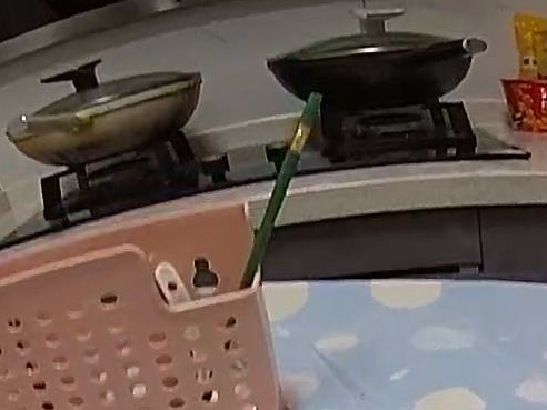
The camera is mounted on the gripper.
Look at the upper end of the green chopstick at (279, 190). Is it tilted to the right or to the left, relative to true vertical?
to the right
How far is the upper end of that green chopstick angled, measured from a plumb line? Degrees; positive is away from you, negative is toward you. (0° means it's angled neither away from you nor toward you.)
13
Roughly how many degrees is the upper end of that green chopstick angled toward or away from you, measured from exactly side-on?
3° away from me
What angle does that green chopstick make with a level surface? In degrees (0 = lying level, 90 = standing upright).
58°
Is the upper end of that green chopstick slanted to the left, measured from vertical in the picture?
nope
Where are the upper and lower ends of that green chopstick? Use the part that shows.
(317, 93) and (243, 290)
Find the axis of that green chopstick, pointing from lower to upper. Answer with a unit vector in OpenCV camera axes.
(0.33, -0.95, 0.02)
